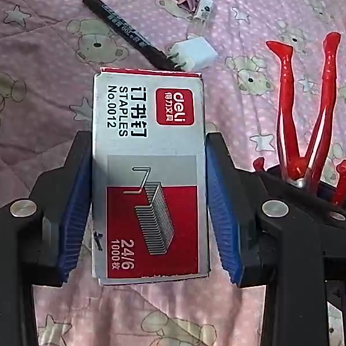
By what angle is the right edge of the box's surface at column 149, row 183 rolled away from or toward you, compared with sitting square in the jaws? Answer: Away from me by 9°
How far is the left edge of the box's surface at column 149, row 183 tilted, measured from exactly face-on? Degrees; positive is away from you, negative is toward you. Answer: -10
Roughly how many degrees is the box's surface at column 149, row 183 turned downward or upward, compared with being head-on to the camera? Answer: Upward by 3°
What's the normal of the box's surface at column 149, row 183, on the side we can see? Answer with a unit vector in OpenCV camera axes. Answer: (0.23, -0.07, -0.97)
